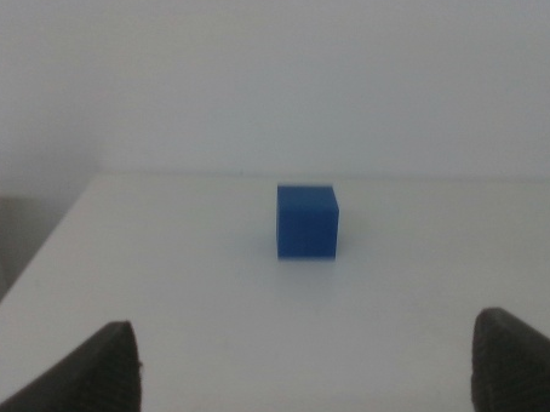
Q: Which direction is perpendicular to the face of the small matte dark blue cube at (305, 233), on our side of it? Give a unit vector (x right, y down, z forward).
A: [0.01, 0.51, -0.86]
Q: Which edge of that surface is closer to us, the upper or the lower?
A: the upper edge
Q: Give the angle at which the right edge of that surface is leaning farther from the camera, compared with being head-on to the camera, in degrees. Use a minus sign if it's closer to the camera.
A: 4
